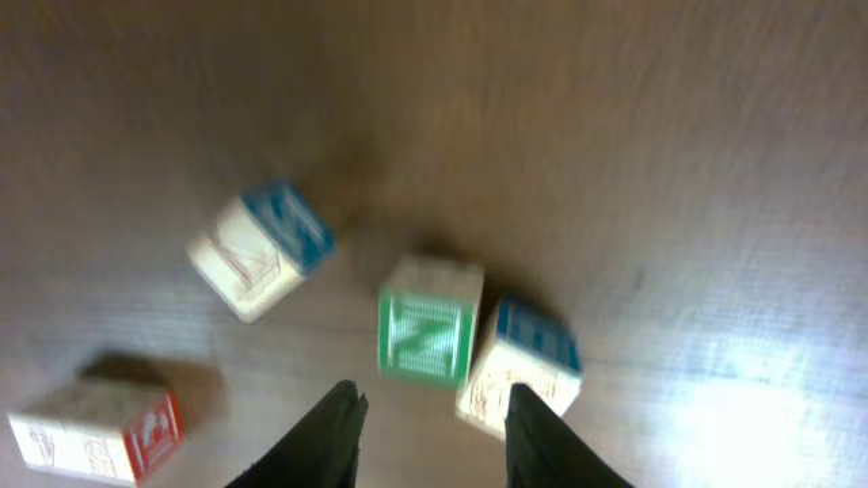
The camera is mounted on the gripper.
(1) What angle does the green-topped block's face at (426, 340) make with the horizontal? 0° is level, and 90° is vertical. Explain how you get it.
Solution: Normal (right, down, forward): (-0.21, 0.31, -0.93)
Up: (-0.20, 0.30, -0.93)
Result: 1 deg
